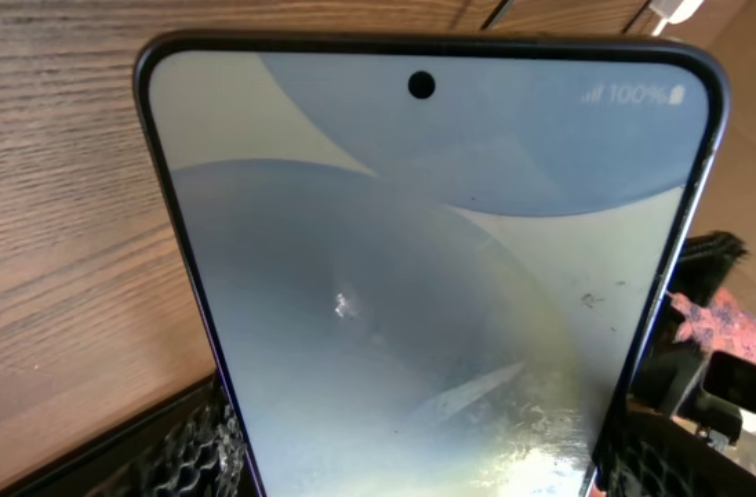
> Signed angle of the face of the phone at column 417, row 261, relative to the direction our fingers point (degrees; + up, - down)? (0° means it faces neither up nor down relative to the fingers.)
-4
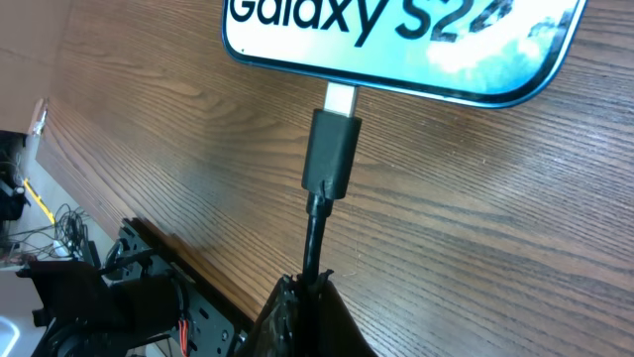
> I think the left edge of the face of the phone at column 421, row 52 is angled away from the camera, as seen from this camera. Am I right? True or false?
true
